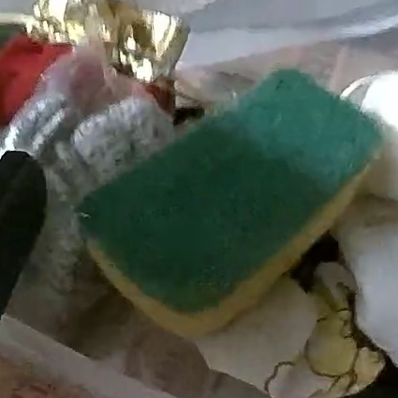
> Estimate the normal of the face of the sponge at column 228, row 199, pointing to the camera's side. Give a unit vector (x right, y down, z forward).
x=-0.04, y=-0.46, z=-0.89
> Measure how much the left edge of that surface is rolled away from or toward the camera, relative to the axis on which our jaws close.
0°
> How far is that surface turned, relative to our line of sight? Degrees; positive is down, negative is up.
-27
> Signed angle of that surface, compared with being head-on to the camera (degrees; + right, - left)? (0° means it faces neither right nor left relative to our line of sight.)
0
